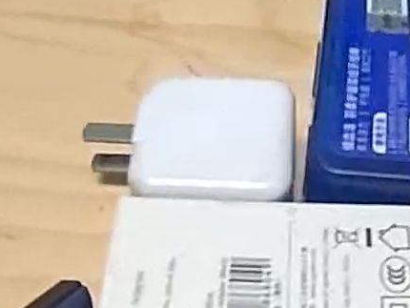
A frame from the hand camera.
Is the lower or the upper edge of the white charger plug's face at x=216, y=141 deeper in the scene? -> Upper
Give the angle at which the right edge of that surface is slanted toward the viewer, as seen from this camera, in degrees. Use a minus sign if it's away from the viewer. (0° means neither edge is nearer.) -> 5
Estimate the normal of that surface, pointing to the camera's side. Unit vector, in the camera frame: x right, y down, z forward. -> (-0.09, -0.60, -0.80)
